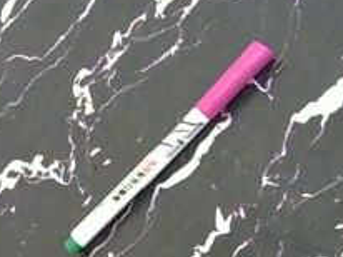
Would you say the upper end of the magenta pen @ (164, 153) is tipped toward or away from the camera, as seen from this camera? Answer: Toward.
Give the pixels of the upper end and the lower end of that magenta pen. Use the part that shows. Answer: (268, 48) and (68, 250)
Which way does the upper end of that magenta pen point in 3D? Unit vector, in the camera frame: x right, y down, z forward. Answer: [0.69, -0.71, -0.16]
